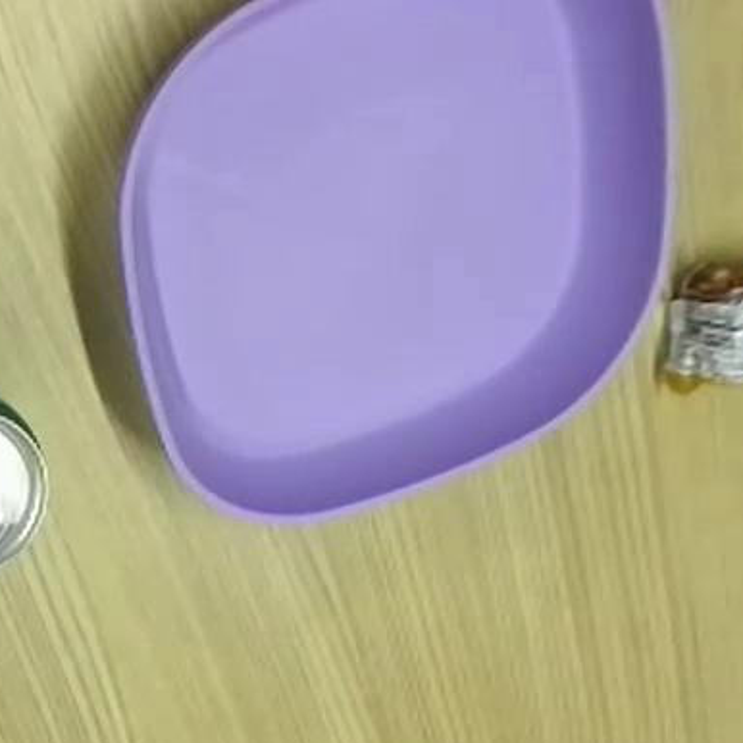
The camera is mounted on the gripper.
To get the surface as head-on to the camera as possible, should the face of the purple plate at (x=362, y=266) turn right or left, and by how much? turn it left by 29 degrees
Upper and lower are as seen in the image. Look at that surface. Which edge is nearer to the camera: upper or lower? upper
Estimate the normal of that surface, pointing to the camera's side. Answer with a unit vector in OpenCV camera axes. x=0.48, y=0.31, z=-0.82
